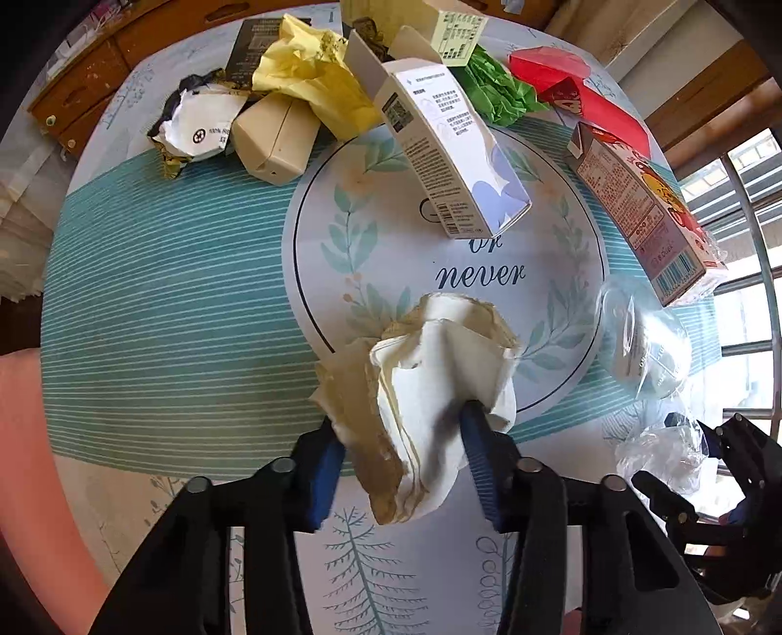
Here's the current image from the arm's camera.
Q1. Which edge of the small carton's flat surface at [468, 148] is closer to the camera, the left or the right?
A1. Left.

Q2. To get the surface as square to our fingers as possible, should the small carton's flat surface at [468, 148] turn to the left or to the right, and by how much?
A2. Turn it left by 32°.

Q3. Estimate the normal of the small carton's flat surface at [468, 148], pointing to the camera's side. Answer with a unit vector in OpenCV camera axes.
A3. x=0.50, y=0.08, z=-0.86

